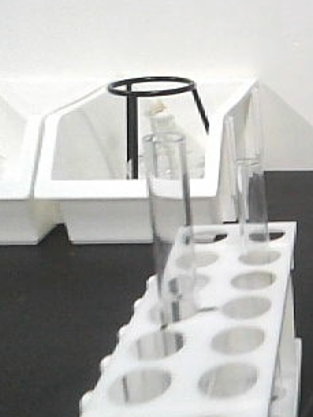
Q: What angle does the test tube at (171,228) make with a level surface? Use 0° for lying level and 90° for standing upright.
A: 87°.
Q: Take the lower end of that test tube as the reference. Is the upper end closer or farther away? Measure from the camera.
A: Closer.
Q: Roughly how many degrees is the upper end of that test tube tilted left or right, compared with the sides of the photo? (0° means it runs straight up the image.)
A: 5° left.
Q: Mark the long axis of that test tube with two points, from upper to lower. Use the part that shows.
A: (162,132) and (179,323)
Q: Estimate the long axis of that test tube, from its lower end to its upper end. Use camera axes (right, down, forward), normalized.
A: x=-0.09, y=-0.94, z=-0.34
